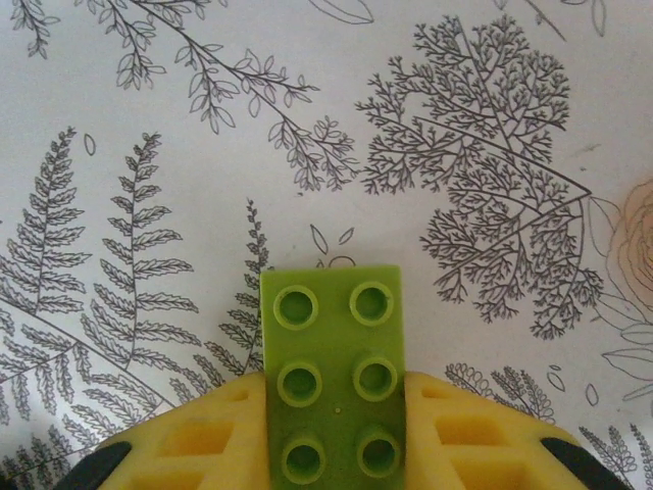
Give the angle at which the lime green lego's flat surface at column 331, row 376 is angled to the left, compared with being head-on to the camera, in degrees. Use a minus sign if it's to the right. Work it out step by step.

Normal (right, down, forward): (0.02, -0.03, -1.00)
Result: -2

